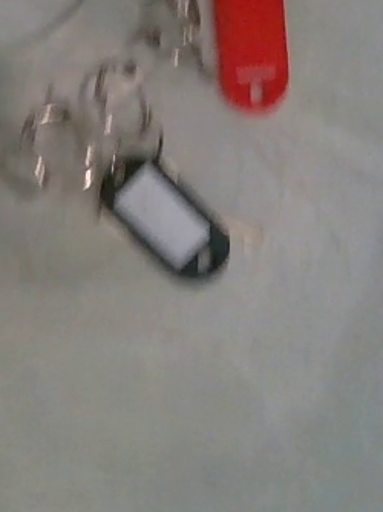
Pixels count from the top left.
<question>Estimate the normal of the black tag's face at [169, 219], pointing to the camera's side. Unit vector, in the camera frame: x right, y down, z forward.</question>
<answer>x=0.35, y=0.30, z=-0.89</answer>
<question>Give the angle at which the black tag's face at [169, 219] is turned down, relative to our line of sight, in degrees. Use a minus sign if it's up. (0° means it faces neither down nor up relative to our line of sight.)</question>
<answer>15</answer>
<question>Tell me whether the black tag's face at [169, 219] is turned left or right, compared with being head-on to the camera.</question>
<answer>right</answer>
